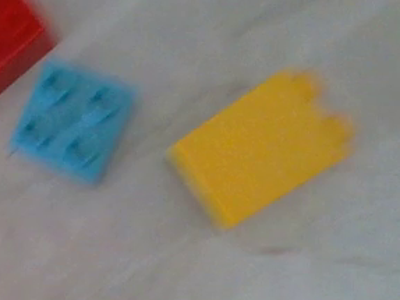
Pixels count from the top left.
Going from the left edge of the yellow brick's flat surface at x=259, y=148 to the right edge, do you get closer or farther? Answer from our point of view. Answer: Farther
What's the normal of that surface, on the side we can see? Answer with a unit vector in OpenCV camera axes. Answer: (0.07, -0.14, -0.99)
